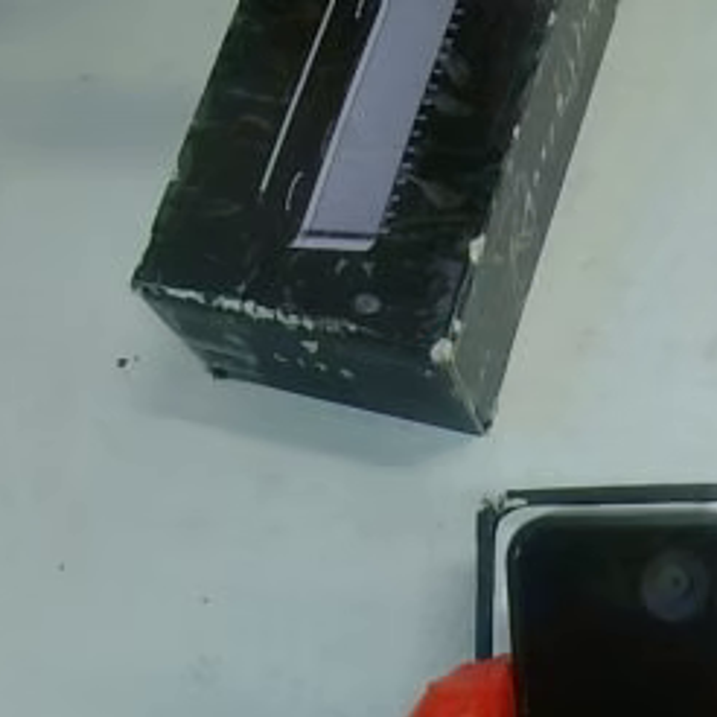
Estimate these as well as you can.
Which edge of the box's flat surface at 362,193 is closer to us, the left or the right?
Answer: right
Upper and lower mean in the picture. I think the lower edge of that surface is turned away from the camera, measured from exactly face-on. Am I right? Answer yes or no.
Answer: no
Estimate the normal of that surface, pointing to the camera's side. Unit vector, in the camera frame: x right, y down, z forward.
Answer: (-0.34, -0.47, -0.81)
